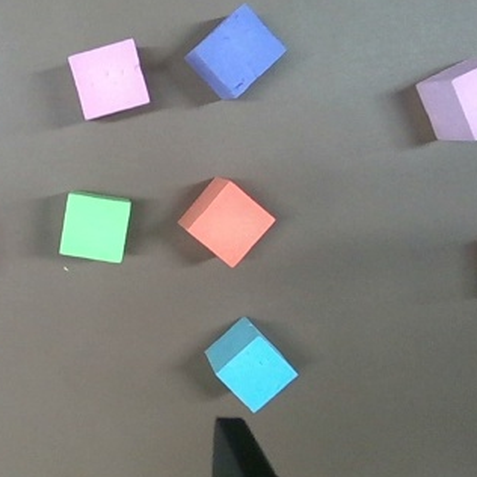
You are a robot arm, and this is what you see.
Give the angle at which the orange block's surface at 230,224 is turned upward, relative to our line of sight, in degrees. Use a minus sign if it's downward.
-7
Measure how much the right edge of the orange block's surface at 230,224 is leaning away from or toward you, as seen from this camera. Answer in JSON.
{"direction": "away", "degrees": 13}
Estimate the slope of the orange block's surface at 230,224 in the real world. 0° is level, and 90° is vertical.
2°
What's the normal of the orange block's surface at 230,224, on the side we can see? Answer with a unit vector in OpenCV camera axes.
x=0.24, y=0.14, z=-0.96
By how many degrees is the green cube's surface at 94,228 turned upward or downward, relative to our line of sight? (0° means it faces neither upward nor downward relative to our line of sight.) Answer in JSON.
{"direction": "down", "degrees": 8}
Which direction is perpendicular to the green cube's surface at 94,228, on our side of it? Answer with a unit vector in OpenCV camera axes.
x=0.24, y=0.16, z=-0.96
